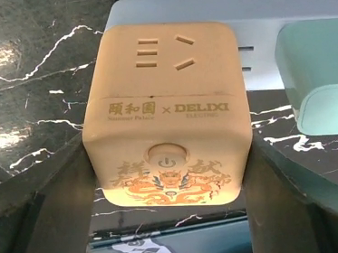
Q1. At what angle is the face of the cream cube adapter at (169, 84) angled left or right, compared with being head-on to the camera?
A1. 4 degrees left.

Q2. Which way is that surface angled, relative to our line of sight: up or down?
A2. Up.

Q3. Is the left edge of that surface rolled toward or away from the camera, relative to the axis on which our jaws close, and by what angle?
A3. 2 degrees away.

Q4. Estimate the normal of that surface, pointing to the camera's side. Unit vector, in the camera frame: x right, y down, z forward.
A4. (-0.06, -0.55, -0.83)

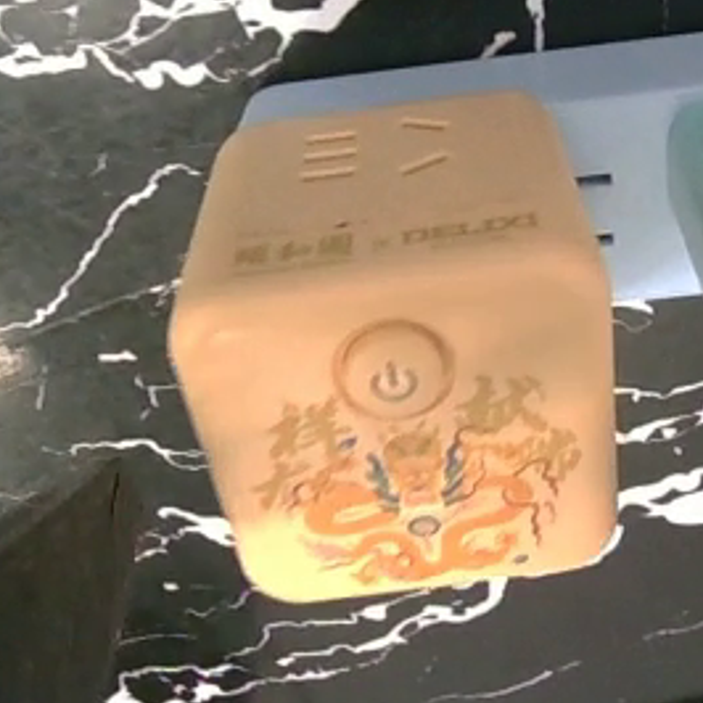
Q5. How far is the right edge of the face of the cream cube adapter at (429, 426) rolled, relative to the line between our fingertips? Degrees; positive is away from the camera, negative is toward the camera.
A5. 3

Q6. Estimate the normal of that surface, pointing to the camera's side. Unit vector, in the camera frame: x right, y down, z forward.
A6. (-0.02, 0.57, -0.82)

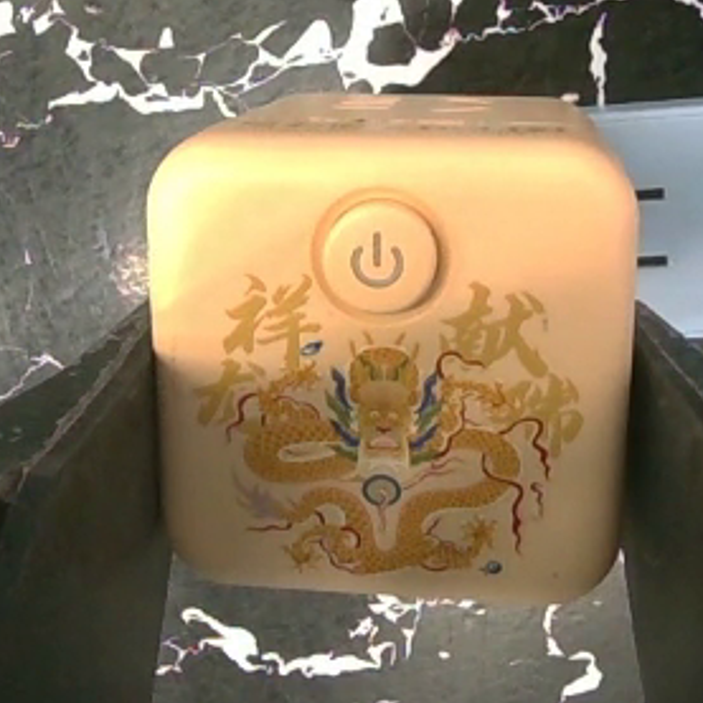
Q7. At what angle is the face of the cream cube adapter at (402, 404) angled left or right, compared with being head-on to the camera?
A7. 7 degrees left.

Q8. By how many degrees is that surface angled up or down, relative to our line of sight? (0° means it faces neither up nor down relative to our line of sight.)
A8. 20 degrees down.

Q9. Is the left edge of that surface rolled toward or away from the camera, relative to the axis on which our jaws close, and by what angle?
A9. 6 degrees away.

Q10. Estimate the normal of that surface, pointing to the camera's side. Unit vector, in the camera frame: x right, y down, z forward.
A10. (-0.17, 0.30, -0.94)

